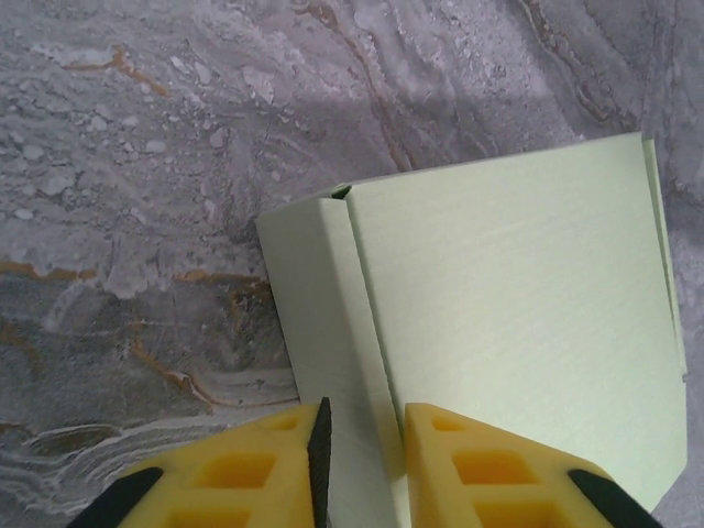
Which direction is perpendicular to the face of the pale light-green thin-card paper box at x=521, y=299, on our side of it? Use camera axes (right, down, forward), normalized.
[0.54, -0.04, -0.84]
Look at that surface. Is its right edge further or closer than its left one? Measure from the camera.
Further.
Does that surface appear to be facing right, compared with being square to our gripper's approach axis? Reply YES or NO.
YES
